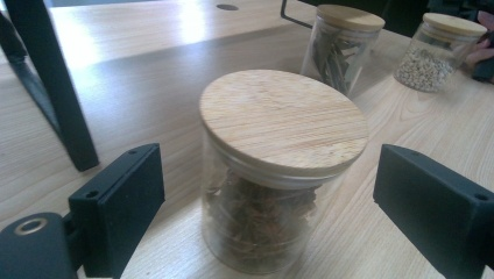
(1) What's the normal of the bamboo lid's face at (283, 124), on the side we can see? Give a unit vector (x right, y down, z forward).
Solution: [0.12, -0.75, -0.66]
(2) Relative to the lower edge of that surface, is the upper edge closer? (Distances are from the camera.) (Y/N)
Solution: N
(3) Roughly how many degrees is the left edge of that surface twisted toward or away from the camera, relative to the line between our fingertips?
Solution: Toward by 7°
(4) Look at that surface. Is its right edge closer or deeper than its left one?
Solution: Deeper
